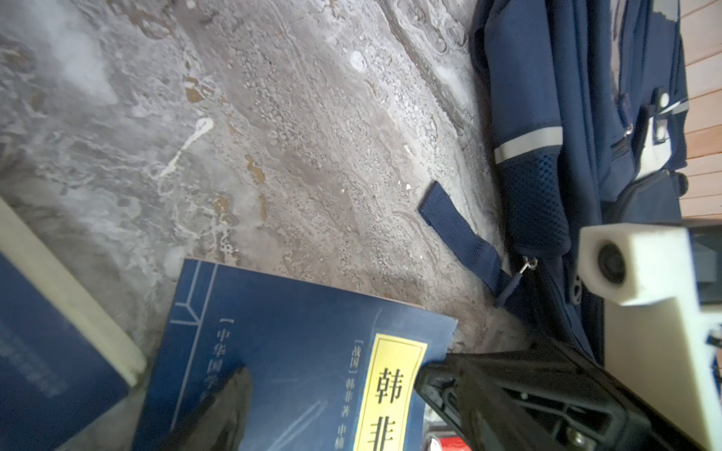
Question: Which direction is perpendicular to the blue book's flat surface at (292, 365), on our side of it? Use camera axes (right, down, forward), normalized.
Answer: [0.46, -0.02, -0.89]

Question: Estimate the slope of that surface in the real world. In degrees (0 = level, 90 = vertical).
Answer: 5 deg.

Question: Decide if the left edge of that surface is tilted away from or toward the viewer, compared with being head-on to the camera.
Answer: Toward the viewer.

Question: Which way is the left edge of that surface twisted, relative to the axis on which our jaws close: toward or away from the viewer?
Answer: Toward the viewer.

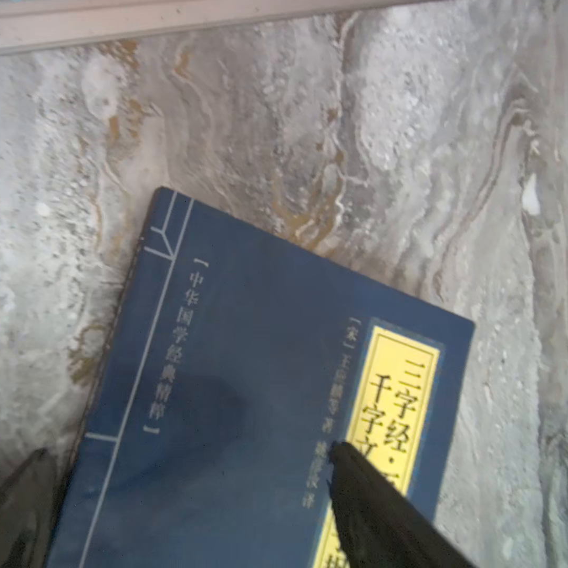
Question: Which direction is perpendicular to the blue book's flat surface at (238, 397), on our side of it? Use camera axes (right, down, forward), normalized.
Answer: [0.55, 0.03, -0.84]

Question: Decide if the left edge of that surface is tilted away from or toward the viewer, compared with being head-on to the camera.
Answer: Toward the viewer.

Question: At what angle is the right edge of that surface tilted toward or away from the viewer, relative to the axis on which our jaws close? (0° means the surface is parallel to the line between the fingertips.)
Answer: 18 deg away from the viewer.

